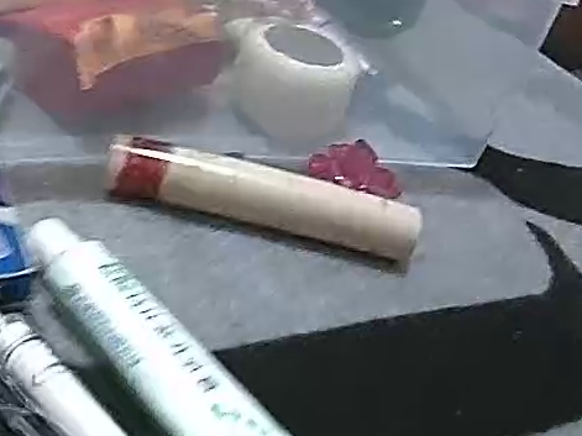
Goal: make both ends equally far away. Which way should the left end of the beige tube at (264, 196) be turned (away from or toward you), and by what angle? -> turn it away from me by 6°
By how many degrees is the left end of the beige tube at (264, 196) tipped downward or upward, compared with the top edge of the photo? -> up by 15°
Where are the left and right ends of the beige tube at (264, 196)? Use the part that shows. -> (107, 158) and (418, 239)
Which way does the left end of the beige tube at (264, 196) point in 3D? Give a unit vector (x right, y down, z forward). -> (-0.96, -0.25, -0.14)
